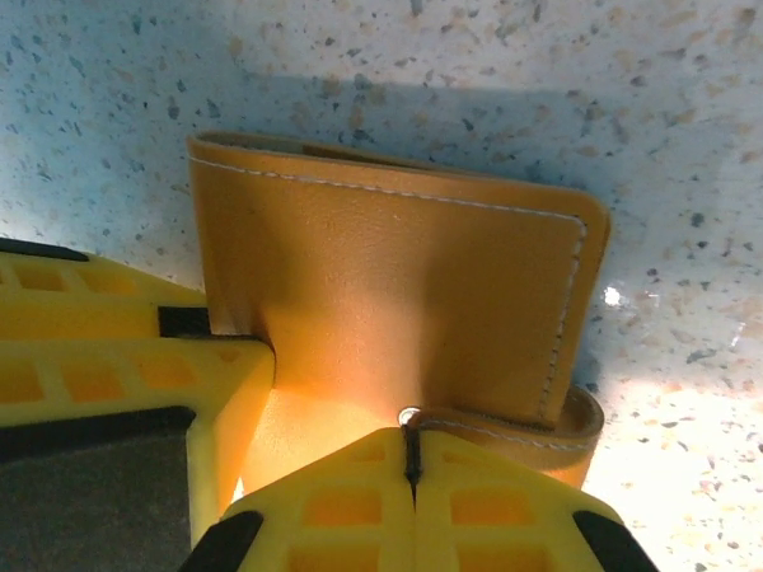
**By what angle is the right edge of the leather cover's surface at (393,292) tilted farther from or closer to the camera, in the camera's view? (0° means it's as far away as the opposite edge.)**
21 degrees closer

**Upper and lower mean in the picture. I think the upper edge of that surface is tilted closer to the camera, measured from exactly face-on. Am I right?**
yep

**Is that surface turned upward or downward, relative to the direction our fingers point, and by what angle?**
1 degree down

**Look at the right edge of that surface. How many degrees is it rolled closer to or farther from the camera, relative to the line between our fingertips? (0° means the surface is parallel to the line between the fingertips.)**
17 degrees closer

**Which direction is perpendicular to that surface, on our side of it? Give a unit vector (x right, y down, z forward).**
(-0.34, 0.47, -0.82)

